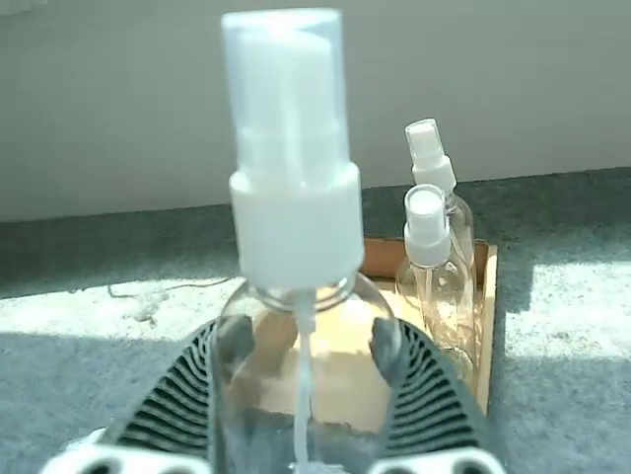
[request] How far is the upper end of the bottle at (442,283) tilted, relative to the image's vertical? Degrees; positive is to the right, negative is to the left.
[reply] -17
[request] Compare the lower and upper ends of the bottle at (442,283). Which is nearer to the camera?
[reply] the upper end
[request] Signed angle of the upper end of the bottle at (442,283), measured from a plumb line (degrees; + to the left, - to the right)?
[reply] 6
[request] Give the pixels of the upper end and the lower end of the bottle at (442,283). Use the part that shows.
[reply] (413,186) and (474,389)
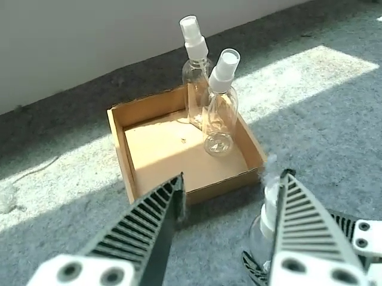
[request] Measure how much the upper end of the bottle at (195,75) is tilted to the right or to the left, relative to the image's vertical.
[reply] to the right by 1°
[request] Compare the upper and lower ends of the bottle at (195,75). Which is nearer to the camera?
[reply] the upper end
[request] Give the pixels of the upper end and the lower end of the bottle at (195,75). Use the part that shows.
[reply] (196,15) and (194,129)
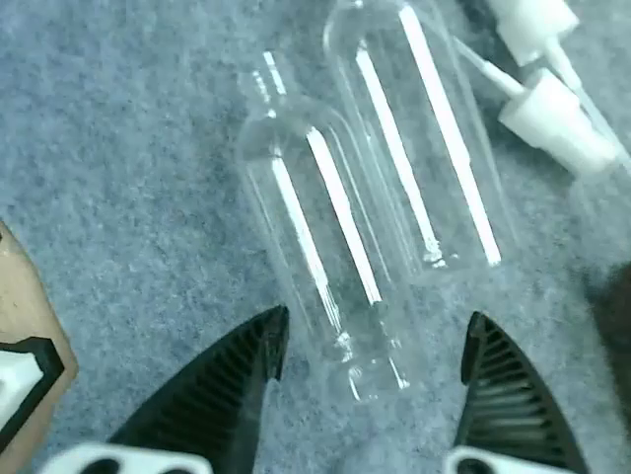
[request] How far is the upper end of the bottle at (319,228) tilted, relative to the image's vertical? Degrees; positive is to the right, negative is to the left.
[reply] -18
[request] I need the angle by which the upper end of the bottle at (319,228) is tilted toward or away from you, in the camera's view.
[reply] toward me by 2°
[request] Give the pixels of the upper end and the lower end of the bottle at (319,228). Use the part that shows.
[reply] (263,53) and (375,399)
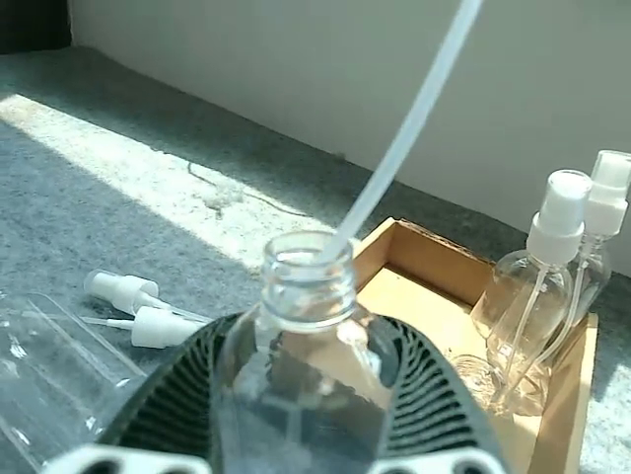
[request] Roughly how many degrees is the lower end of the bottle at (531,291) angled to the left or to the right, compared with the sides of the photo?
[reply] to the left by 19°
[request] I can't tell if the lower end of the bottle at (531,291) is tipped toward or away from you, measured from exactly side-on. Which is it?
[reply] away from me
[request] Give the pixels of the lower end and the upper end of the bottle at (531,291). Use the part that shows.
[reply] (489,409) and (573,170)
